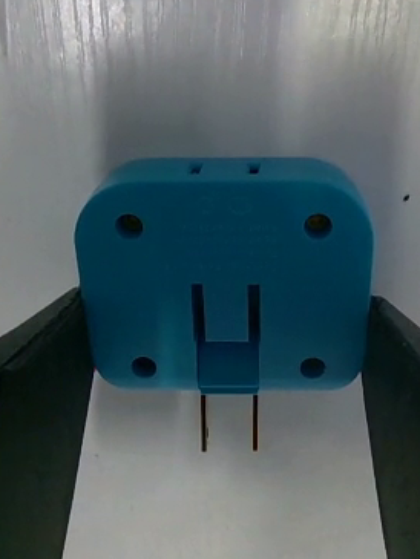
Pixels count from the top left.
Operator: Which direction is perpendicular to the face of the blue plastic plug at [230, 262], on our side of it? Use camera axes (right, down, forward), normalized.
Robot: [-0.10, 0.44, -0.89]
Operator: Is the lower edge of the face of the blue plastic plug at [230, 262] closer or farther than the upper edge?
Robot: farther
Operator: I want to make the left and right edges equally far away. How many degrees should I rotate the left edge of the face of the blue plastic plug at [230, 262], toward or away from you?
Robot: turn it 4 deg toward me
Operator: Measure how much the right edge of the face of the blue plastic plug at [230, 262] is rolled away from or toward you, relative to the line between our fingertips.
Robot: 1 deg toward
